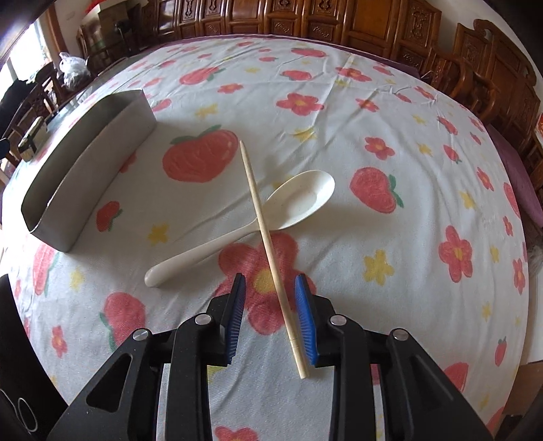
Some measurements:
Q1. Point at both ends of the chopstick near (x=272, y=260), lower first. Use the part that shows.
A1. (x=304, y=378) and (x=240, y=140)

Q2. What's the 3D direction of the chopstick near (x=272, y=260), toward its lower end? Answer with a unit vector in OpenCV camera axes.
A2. x=0.25, y=0.86, z=-0.45

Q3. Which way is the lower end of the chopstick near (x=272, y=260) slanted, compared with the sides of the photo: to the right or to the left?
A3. Right

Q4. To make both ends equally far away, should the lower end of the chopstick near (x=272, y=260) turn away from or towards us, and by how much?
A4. Turn it away from us by 23 degrees

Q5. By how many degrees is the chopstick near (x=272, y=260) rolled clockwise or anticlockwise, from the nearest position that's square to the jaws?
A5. Anticlockwise by 18 degrees

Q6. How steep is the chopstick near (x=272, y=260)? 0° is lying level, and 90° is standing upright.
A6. 0 degrees

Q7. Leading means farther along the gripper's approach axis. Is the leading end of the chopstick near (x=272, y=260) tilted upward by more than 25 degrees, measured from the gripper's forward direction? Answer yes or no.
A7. Yes

